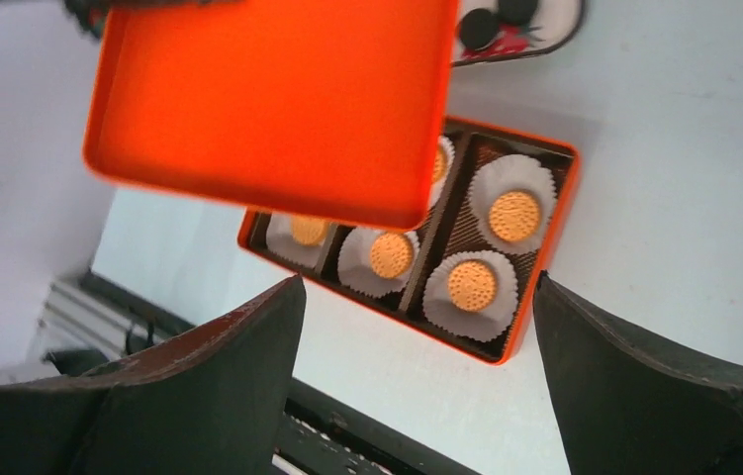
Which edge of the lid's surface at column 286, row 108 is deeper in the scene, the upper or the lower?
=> The upper edge.
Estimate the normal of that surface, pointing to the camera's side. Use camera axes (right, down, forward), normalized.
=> [0.10, -0.08, -0.99]
